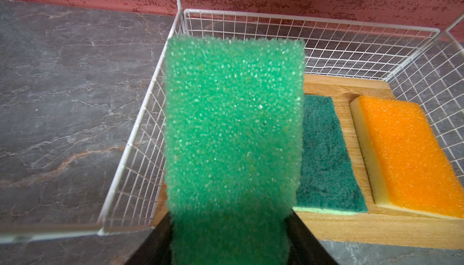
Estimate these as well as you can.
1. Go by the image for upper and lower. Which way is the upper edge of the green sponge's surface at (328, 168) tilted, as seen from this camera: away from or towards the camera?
Away.
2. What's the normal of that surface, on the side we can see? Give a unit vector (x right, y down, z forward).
(0.04, -0.46, -0.89)
